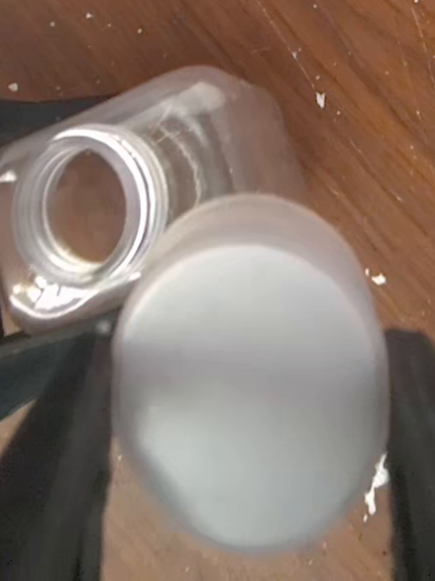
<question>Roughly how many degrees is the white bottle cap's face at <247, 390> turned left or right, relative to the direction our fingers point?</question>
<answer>left by 2°</answer>
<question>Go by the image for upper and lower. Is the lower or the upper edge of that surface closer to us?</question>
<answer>upper</answer>
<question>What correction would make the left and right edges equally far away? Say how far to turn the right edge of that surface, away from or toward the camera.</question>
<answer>0°</answer>
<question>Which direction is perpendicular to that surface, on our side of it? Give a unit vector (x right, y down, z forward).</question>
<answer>x=-0.04, y=0.28, z=-0.96</answer>
